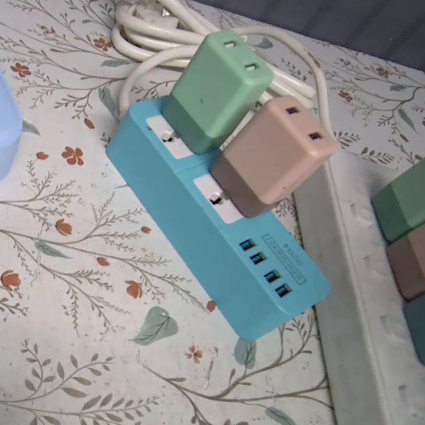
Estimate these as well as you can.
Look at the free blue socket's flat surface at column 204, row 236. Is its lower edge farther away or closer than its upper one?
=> Farther away
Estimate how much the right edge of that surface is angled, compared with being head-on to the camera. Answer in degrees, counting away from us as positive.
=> -33
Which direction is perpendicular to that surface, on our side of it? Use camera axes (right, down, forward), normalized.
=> (-0.52, 0.19, -0.83)
